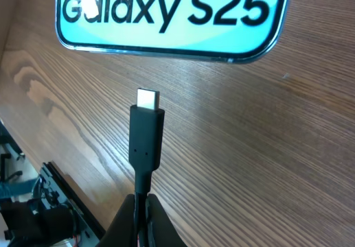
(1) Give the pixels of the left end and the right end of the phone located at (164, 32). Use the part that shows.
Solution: (55, 25) and (279, 39)
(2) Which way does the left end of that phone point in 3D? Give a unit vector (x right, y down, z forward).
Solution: x=-0.94, y=-0.22, z=0.25
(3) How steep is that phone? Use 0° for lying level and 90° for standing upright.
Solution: 12°
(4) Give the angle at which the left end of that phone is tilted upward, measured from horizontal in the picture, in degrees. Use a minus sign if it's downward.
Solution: 4
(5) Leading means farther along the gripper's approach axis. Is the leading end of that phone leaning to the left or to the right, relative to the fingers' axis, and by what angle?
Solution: left by 64°
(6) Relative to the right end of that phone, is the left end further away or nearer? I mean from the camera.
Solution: further away
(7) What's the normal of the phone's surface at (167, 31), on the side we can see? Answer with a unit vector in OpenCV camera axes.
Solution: x=-0.28, y=0.15, z=-0.95
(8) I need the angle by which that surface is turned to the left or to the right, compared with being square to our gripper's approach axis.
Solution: left by 26°
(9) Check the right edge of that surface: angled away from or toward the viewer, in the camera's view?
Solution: toward
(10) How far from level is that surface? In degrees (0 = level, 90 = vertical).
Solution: 15°
